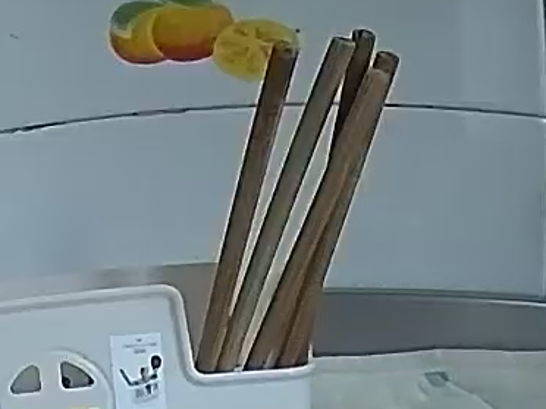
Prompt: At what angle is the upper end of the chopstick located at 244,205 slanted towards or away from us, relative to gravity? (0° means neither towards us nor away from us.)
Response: Towards by 34°

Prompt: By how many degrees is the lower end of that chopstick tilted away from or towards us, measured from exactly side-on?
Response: Away by 37°

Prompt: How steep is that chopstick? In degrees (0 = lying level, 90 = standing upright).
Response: 54°

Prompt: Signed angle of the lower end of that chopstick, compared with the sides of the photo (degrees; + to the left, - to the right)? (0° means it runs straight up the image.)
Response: 14

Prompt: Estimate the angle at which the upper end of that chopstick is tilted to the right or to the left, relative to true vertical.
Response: Right by 16°

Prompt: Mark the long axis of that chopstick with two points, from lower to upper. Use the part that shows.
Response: 204,370 and 287,44

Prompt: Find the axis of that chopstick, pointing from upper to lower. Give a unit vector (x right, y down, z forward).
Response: (-0.21, 0.79, 0.57)

